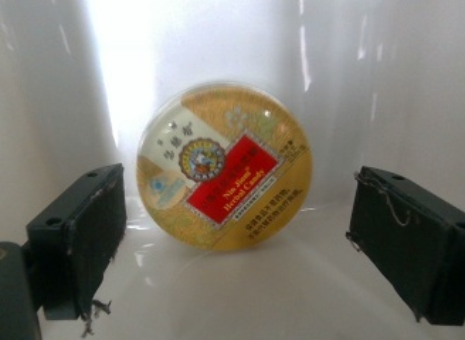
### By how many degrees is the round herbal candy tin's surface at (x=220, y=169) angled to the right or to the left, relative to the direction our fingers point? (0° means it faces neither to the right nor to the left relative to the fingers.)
to the right by 1 degree

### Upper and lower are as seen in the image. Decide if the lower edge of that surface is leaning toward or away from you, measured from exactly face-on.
away from me

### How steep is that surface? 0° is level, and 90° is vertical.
1 degree

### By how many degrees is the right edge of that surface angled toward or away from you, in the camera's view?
away from me by 4 degrees

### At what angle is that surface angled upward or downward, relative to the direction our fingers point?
downward by 3 degrees

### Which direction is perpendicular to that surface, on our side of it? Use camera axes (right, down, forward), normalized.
[0.10, 0.36, -0.93]

